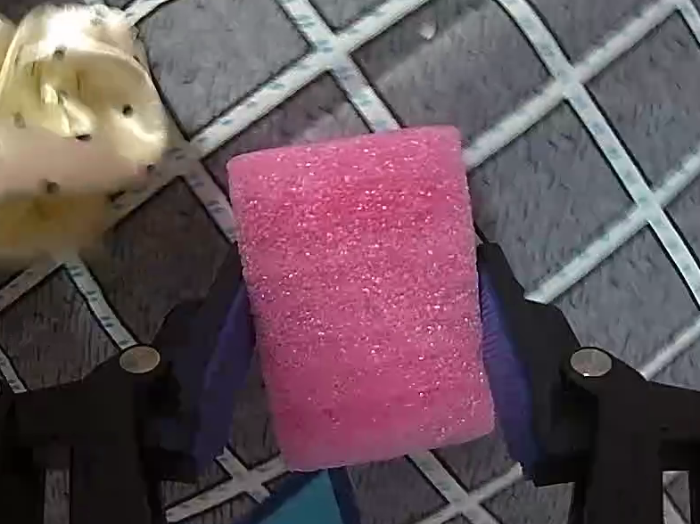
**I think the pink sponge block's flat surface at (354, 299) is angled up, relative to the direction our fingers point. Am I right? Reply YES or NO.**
YES

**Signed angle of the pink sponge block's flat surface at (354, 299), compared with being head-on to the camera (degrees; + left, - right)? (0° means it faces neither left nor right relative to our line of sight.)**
0

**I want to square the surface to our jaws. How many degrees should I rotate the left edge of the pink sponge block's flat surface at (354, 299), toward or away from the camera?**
Turn it away from the camera by 2 deg.

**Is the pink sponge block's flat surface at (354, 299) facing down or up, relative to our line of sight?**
Down.

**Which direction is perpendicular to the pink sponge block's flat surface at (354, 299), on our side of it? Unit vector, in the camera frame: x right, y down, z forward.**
[0.00, 0.20, -0.98]

